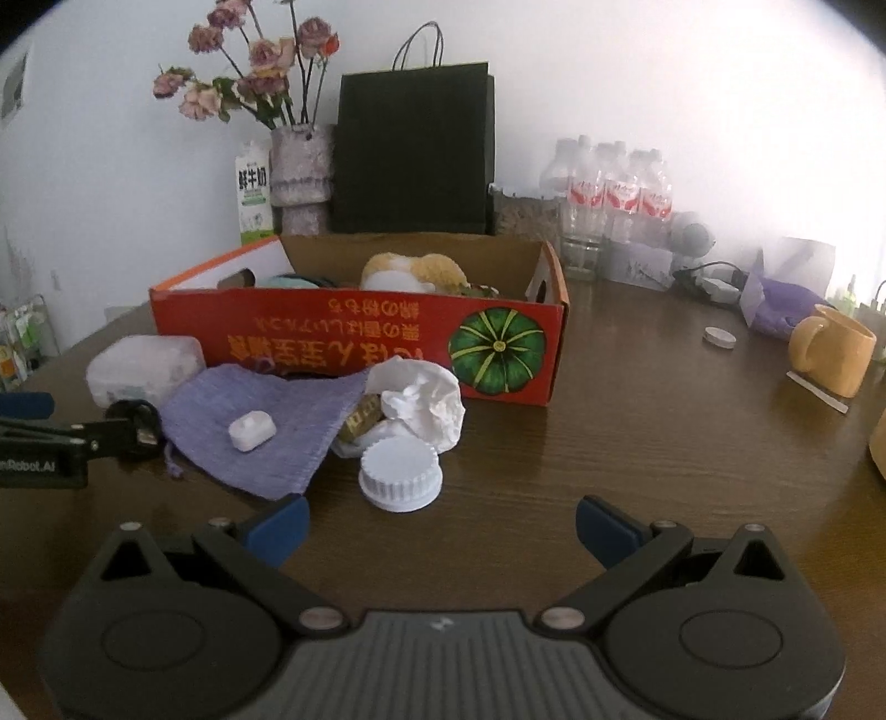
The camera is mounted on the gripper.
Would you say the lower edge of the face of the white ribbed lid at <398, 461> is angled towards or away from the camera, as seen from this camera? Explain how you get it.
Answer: Normal (right, down, forward): [0.02, -0.87, -0.50]
Result: towards
